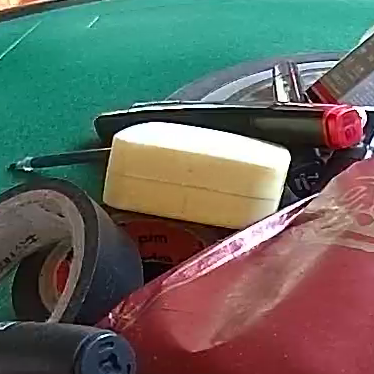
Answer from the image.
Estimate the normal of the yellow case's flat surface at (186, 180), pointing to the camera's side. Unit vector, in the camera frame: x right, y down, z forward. x=-0.31, y=0.03, z=-0.95
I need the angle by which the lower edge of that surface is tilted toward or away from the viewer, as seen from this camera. Away by 1 degree
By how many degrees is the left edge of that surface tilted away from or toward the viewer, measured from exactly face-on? Away by 18 degrees
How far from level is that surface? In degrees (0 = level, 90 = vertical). 63 degrees
